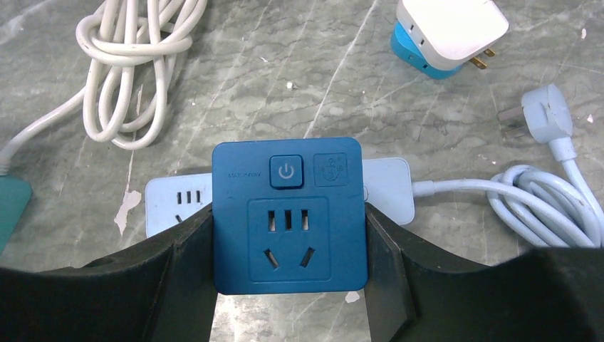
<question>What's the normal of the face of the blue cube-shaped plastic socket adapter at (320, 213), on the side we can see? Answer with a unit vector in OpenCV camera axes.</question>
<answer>(-0.02, -0.09, -1.00)</answer>
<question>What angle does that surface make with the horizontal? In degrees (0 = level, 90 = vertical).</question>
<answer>2 degrees</answer>
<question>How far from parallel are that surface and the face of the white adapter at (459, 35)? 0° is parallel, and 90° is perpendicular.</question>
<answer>1 degree</answer>
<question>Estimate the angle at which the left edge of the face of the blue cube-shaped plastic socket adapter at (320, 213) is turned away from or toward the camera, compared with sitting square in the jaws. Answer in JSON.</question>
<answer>{"direction": "none", "degrees": 0}</answer>
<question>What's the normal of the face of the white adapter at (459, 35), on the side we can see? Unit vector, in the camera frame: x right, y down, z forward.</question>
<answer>(-0.04, -0.08, -1.00)</answer>
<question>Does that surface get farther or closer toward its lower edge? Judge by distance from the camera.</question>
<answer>closer</answer>
